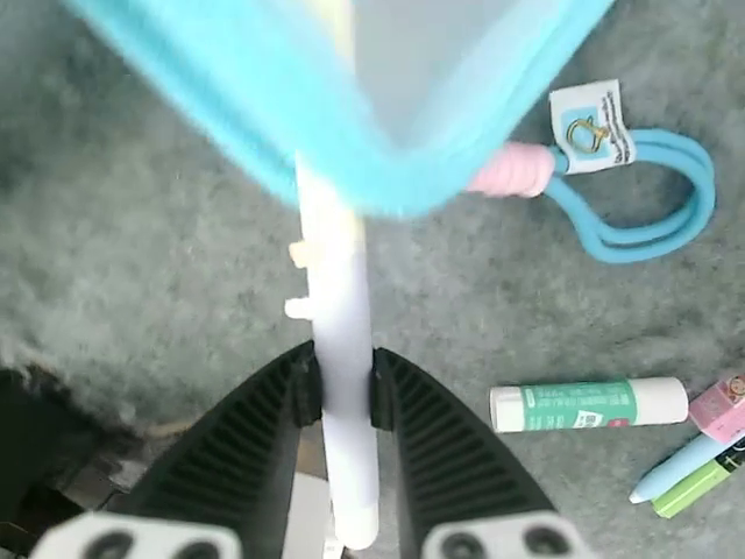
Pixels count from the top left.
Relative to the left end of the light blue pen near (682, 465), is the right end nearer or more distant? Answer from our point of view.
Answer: nearer
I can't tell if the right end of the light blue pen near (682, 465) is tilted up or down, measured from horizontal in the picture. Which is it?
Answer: up
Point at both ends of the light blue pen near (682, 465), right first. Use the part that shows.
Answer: (735, 427) and (630, 500)
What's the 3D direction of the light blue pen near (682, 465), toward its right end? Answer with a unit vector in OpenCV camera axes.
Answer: [0.54, -0.71, -0.45]
